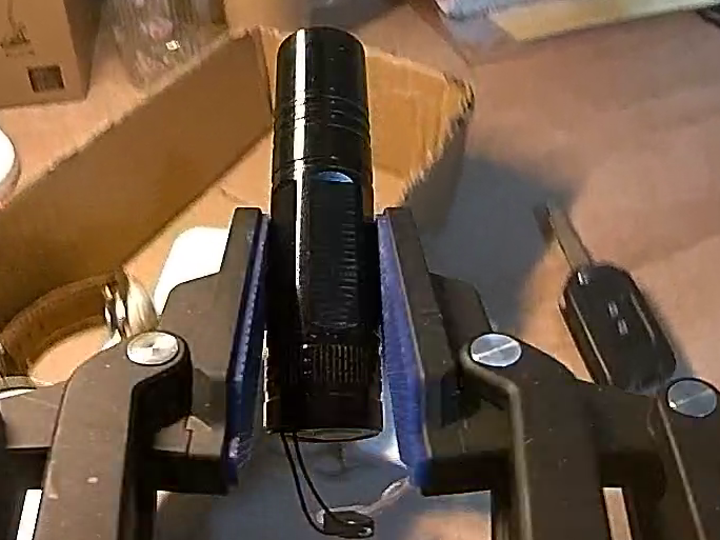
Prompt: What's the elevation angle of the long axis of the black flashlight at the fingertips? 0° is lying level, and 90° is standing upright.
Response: 19°

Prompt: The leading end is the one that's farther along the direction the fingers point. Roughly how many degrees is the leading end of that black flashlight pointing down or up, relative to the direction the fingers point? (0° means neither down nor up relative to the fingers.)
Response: 38° up

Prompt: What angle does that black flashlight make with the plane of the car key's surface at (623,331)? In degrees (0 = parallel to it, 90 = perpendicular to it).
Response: 19°

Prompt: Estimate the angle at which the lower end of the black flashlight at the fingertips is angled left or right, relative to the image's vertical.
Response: 0°

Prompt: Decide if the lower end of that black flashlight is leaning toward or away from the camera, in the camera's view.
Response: toward the camera

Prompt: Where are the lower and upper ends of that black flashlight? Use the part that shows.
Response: (320,441) and (322,26)

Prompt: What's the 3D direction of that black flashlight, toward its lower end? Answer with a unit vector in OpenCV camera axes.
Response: x=0.02, y=0.95, z=-0.32

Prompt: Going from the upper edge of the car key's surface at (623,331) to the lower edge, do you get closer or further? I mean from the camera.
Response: closer

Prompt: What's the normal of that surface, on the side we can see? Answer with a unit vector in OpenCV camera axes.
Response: x=-0.01, y=-0.61, z=-0.79

